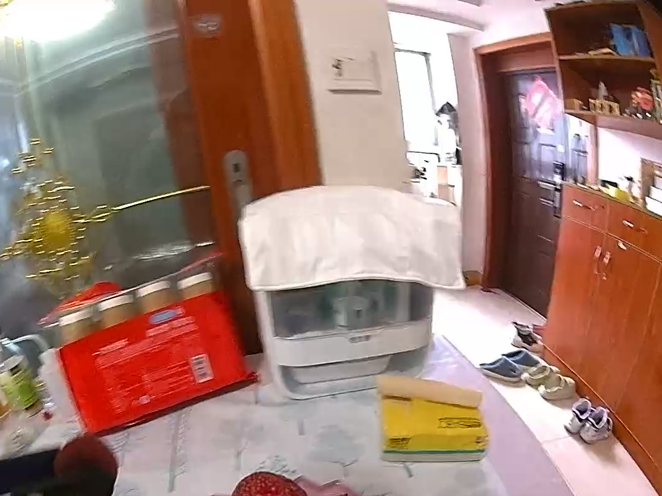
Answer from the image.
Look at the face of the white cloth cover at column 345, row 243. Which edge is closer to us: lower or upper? lower
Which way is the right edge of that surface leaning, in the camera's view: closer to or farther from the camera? farther
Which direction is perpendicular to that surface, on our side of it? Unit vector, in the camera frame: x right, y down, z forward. (0.16, -0.36, -0.92)
